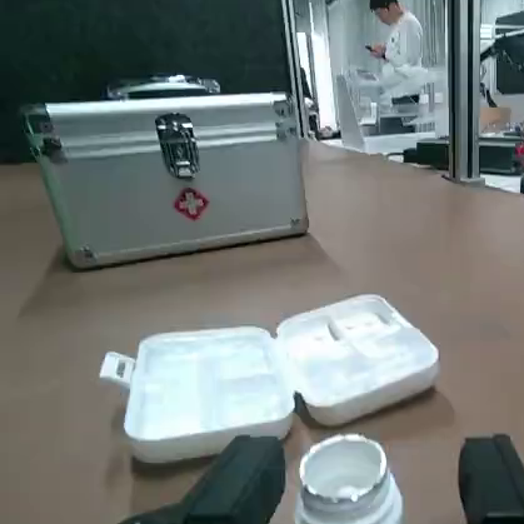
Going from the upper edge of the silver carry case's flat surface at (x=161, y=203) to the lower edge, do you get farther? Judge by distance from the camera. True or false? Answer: True.
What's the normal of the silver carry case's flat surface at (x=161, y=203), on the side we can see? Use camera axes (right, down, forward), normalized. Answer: [0.16, 0.28, -0.95]
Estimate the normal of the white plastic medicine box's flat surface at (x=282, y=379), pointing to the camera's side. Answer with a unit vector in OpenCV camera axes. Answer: [-0.14, -0.95, -0.29]
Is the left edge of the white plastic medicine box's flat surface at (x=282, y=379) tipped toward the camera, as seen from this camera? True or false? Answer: False.
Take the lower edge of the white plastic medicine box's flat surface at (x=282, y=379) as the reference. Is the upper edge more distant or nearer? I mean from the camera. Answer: More distant.
